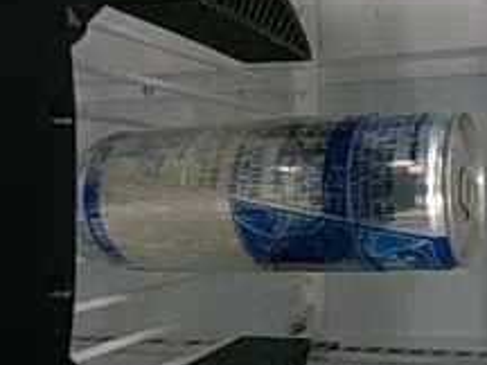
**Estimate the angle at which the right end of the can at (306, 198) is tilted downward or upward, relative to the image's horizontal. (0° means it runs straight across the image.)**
2 degrees up

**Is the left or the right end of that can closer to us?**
right

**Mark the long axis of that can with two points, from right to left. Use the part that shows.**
(484, 193) and (77, 204)

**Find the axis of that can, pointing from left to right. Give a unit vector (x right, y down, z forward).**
[0.81, -0.04, -0.59]

